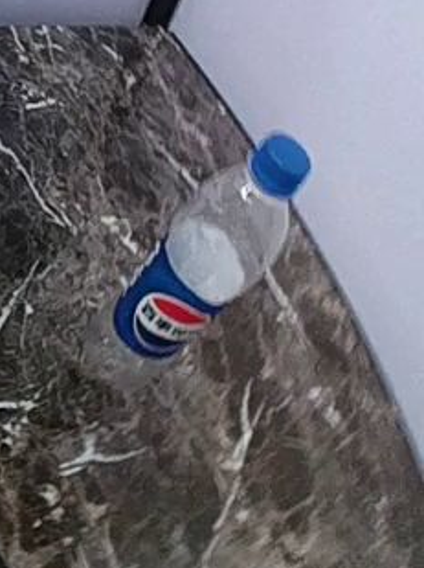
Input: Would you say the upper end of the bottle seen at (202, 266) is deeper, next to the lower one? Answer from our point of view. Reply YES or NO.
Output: NO
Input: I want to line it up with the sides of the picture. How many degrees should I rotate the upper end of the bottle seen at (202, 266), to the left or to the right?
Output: turn it 40 degrees to the left
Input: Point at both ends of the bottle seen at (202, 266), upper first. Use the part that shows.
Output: (297, 142) and (97, 381)
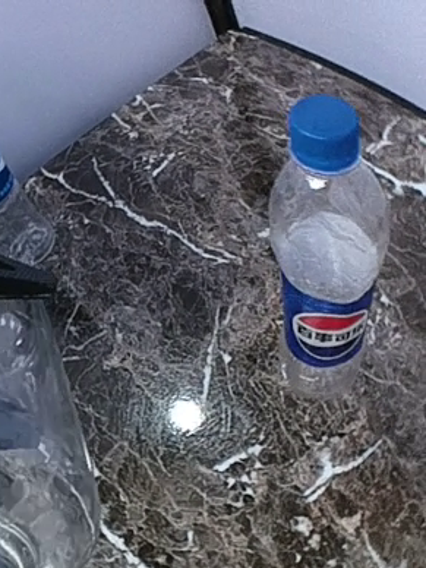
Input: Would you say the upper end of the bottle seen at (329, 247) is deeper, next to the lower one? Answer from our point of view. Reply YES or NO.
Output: NO
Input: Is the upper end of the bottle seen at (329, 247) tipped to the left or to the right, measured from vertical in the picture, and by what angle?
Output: 0 degrees
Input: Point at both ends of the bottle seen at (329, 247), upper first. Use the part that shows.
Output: (319, 95) and (318, 397)
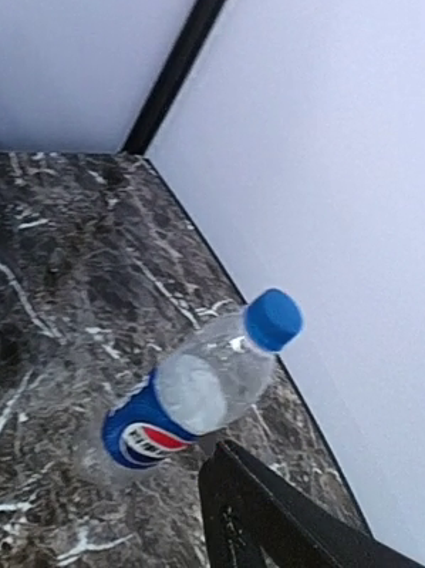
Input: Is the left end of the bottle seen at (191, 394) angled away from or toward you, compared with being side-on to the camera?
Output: away from me
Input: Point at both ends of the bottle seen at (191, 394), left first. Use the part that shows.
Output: (81, 476) and (294, 301)
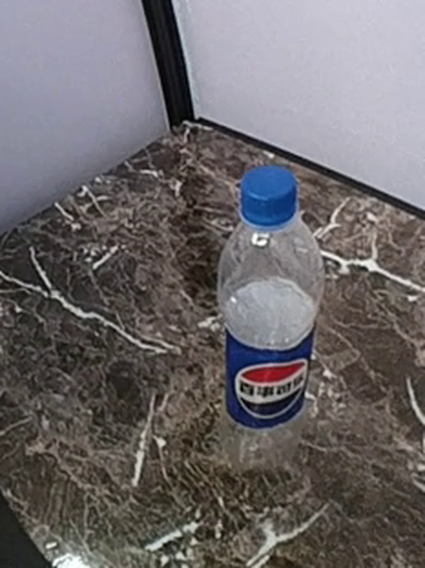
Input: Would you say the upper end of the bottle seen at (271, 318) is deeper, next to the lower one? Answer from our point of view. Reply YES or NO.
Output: NO
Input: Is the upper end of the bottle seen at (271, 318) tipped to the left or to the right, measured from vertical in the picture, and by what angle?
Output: 2 degrees to the right
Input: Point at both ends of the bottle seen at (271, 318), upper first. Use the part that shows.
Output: (269, 167) and (257, 468)
